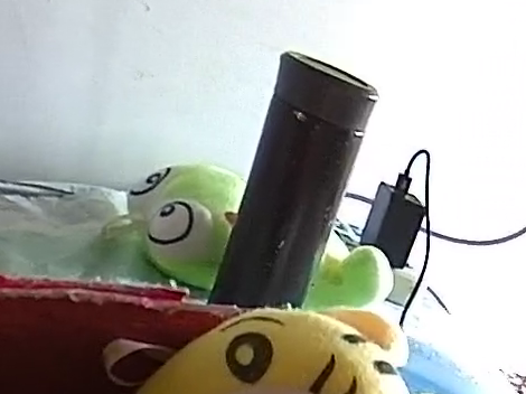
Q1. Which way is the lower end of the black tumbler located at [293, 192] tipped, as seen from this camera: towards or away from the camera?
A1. away from the camera

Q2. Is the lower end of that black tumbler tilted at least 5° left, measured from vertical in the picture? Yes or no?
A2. yes

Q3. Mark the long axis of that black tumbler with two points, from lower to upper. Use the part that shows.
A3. [248, 317] and [332, 66]

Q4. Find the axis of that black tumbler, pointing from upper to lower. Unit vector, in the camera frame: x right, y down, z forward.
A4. [-0.33, 0.89, 0.30]

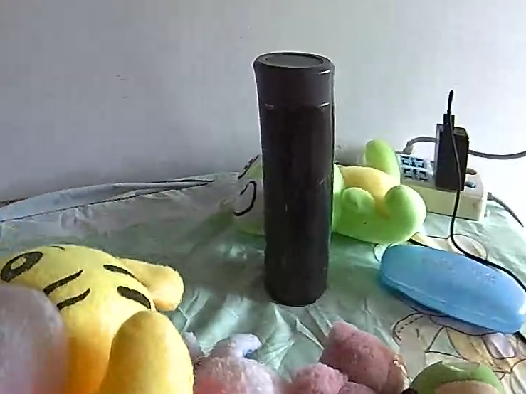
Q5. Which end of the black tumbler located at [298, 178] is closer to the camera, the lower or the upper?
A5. the upper end

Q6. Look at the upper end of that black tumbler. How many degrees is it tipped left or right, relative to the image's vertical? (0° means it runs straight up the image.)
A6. 2° left

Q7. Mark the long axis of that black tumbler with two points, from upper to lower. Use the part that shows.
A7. [289, 52] and [296, 305]

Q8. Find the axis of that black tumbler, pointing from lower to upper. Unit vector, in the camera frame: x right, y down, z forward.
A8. [-0.03, -0.90, -0.44]

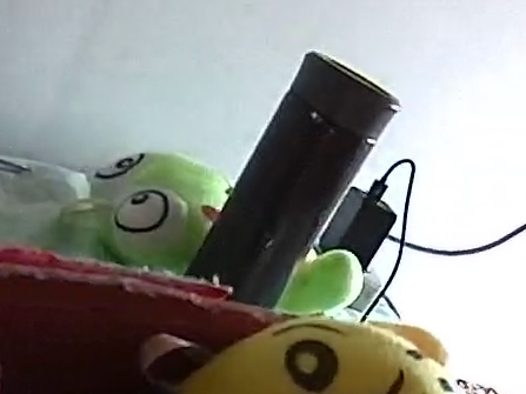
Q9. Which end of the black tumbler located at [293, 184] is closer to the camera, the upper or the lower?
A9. the upper end

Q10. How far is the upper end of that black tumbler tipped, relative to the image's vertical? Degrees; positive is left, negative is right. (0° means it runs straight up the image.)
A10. -31

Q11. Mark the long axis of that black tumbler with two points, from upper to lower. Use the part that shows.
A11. [360, 74] and [227, 296]

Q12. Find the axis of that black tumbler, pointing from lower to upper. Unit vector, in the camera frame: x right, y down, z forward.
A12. [0.49, -0.84, -0.26]

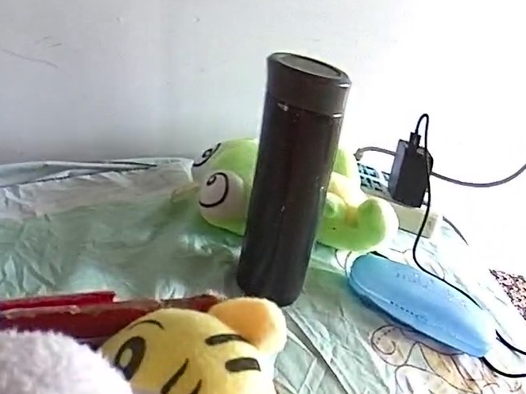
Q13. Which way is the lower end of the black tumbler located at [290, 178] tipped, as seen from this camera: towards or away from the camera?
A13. away from the camera

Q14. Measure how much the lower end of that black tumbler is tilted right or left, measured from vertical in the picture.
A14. 10° left

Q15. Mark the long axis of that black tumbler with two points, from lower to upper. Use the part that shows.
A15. [264, 299] and [309, 58]

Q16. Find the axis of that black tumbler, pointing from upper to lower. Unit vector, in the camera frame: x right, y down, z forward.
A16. [-0.20, 0.87, 0.45]

